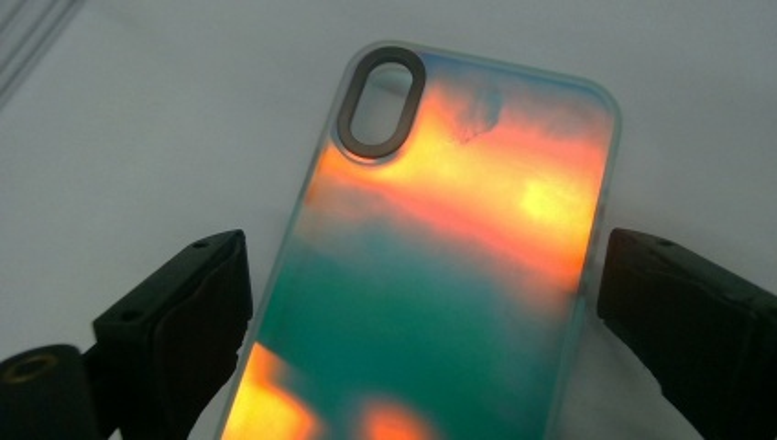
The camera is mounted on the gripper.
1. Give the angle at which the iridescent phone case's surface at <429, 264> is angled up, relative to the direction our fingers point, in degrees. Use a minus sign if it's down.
29
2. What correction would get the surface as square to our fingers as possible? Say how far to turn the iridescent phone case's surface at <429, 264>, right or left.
turn it 7° right
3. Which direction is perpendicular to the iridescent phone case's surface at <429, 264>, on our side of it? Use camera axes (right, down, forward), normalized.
(-0.09, -0.20, -0.98)
